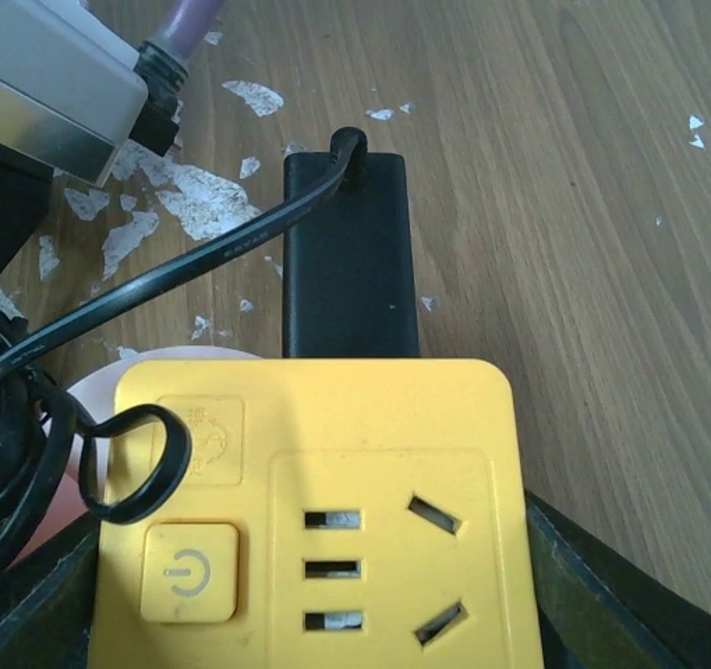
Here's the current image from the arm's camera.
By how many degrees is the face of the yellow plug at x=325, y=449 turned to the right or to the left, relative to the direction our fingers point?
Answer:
to the right by 3 degrees
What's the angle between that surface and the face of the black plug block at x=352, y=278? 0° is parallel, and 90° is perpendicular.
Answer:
1 degree
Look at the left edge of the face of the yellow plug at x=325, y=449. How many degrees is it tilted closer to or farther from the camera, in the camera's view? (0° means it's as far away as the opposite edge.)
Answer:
closer to the camera by 3 degrees
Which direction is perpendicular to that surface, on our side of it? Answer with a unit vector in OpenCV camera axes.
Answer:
x=0.10, y=-0.29, z=-0.95
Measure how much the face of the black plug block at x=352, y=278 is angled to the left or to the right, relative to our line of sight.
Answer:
to the right by 5 degrees
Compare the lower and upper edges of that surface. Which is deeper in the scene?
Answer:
the upper edge
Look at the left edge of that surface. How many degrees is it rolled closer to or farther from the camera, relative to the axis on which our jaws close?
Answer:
closer to the camera by 1 degree
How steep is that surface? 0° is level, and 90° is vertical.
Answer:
5 degrees
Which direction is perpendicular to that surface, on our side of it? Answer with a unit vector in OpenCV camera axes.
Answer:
x=0.09, y=-0.30, z=-0.95
